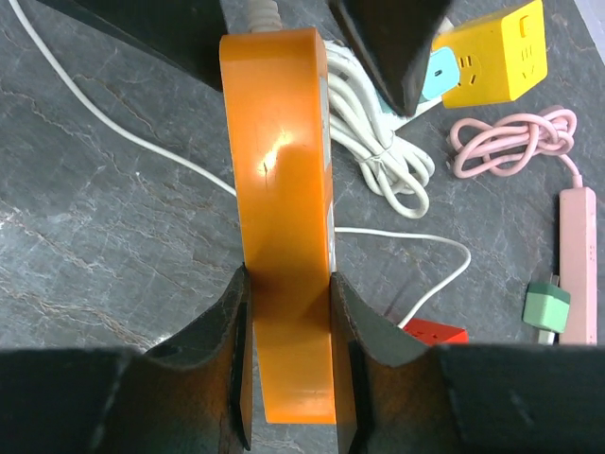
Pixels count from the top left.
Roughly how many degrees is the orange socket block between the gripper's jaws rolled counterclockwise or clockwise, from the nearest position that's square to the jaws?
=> Counterclockwise by 3°.
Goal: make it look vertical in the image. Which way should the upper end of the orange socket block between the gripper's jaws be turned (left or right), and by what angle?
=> Turn it right by 4°.
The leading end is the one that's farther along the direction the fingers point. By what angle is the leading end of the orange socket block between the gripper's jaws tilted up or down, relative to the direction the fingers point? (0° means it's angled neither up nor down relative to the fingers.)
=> Up by 58°.
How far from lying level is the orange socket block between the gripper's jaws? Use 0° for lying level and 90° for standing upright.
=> 18°.
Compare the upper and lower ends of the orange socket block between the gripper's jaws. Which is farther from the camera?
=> Lower.
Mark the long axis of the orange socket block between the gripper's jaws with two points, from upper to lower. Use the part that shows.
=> column 271, row 31 and column 299, row 426
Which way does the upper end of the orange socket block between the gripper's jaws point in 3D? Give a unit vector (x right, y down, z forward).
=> (-0.05, -0.95, -0.31)
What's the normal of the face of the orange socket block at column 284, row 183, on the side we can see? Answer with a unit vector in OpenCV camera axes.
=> (-0.08, 0.30, -0.95)
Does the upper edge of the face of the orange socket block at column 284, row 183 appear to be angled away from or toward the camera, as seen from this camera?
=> Toward.
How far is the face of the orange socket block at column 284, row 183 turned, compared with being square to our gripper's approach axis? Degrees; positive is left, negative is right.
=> 6
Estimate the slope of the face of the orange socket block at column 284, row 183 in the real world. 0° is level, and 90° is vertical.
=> 38°.
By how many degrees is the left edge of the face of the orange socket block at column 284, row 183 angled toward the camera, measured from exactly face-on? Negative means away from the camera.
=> -7
